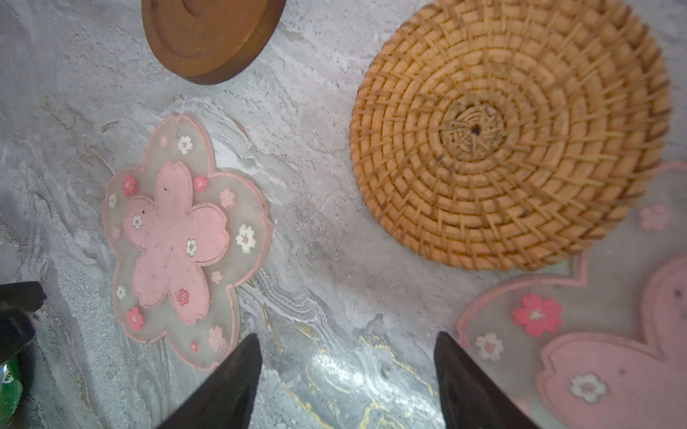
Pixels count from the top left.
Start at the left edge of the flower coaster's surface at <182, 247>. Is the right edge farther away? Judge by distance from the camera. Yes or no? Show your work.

Normal (right, down, forward): [-0.35, 0.02, -0.94]
Result: No

